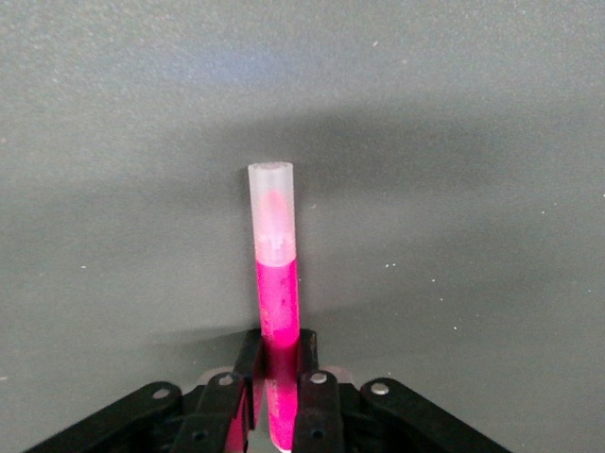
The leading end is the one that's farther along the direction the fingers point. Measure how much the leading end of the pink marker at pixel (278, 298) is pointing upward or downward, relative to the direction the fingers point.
down by 75°
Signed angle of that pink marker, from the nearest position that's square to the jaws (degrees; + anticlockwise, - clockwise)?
0
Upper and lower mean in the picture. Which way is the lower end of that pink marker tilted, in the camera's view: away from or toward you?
away
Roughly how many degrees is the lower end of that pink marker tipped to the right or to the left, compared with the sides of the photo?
right by 3°
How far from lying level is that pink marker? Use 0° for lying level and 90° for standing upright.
1°
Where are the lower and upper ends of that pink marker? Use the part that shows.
(286, 450) and (271, 163)
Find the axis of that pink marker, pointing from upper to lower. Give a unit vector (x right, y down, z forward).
(0.02, 0.94, 0.33)
